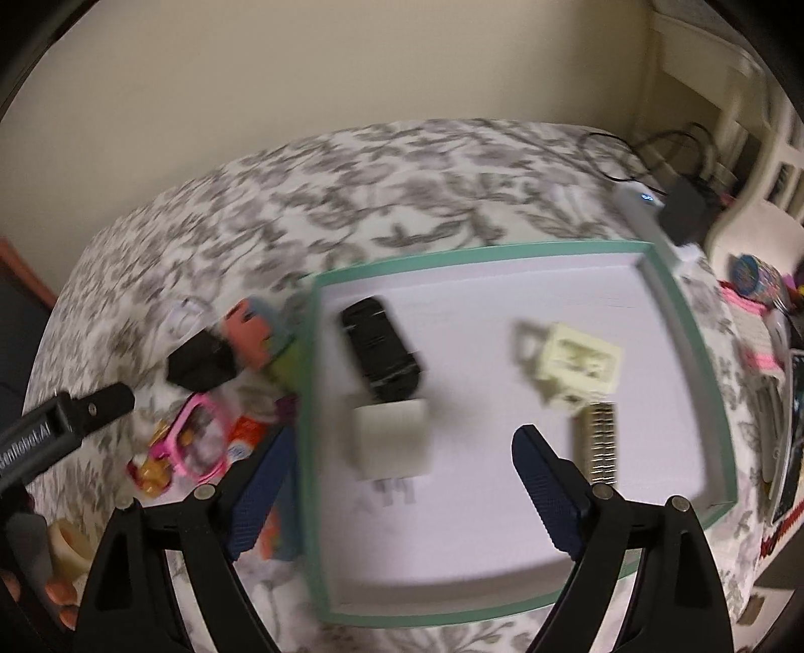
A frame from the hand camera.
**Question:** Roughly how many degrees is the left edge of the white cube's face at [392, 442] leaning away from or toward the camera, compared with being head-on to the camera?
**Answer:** 7° away

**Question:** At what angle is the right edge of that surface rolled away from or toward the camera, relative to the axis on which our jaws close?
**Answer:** 5° toward

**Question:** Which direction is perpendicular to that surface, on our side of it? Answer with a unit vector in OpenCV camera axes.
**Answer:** x=-0.08, y=-0.46, z=-0.88

